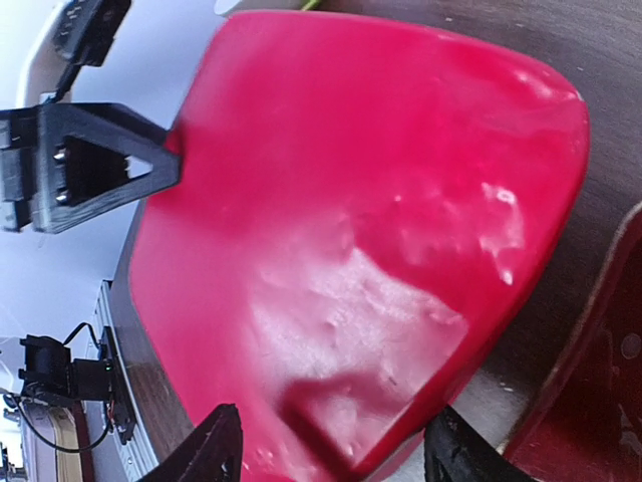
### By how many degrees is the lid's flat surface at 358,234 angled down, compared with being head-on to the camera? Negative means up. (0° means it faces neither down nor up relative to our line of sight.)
-10

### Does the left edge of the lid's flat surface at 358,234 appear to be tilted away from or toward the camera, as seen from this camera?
Away.

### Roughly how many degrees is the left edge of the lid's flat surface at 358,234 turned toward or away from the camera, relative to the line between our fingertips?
37° away.

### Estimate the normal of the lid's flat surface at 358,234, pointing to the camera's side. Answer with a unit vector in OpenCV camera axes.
(-0.63, -0.13, -0.76)

